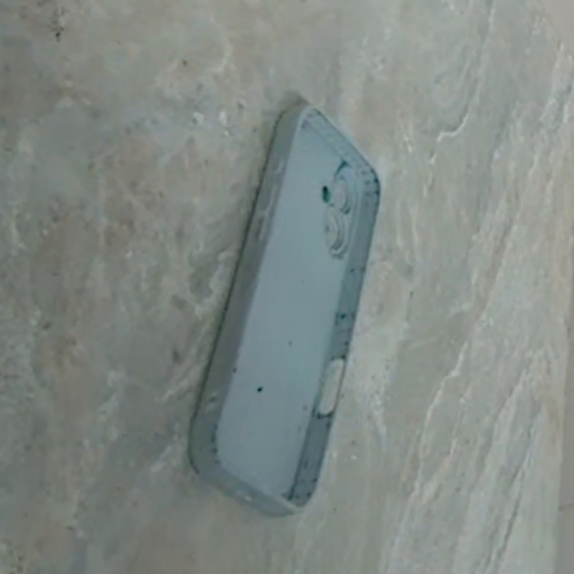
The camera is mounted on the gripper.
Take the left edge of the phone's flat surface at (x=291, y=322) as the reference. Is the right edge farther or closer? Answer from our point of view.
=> farther
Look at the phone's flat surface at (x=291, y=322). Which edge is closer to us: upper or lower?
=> lower
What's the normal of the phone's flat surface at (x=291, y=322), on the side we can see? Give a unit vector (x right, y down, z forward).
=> x=0.87, y=-0.12, z=-0.47
